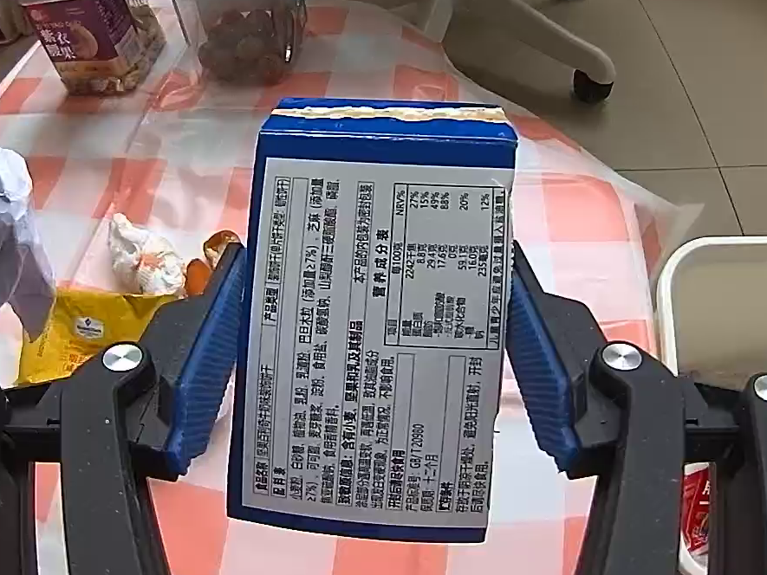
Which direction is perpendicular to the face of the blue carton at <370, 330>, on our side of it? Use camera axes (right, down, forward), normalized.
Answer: x=-0.08, y=-0.03, z=-1.00
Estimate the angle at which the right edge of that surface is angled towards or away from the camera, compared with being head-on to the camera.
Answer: towards the camera by 6°
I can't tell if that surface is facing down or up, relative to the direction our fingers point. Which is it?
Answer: up
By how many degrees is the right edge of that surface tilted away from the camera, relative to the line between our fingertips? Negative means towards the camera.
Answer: -6
